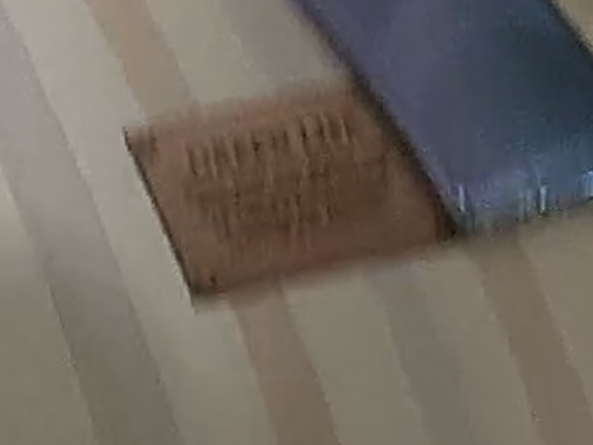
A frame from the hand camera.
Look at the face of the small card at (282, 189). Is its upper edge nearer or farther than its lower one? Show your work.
Normal (right, down, forward): (0.12, -0.49, -0.86)
Result: farther
